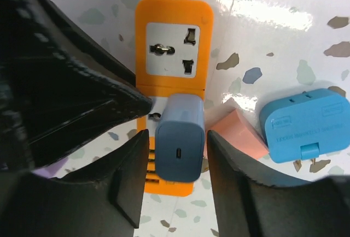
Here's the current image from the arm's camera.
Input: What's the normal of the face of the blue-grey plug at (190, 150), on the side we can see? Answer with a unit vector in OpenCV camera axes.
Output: [-0.09, 0.38, -0.92]
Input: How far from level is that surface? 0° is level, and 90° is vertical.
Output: 5 degrees
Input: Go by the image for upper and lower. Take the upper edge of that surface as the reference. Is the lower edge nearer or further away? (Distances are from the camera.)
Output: Further away
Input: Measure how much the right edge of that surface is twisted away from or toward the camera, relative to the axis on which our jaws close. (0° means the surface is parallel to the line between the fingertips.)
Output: Toward by 4 degrees
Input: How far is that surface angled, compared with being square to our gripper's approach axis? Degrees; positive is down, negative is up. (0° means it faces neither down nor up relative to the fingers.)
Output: -30
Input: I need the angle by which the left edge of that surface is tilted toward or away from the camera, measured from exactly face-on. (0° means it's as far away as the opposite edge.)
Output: Away by 2 degrees
